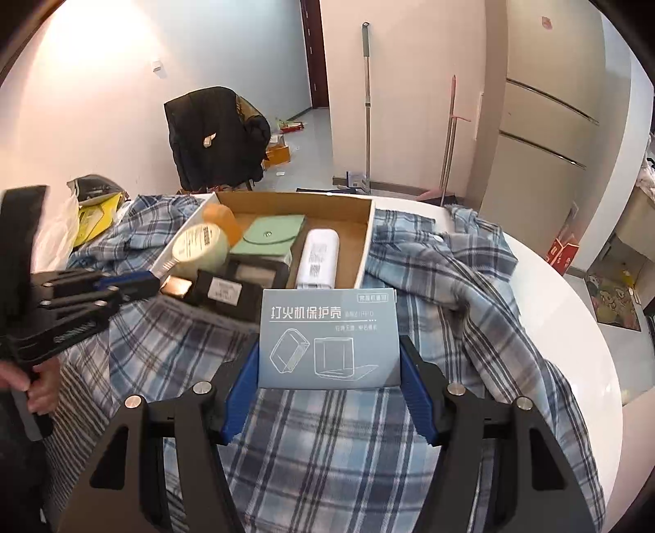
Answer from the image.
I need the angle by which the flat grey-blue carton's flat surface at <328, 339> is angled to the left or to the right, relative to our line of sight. 0 degrees
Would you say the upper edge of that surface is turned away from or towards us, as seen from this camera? away
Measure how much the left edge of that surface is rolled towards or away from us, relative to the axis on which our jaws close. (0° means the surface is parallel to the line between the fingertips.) away by 1 degree
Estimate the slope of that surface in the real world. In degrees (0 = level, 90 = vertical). 15 degrees
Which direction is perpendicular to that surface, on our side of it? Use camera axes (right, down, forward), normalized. (-0.01, -0.44, -0.90)
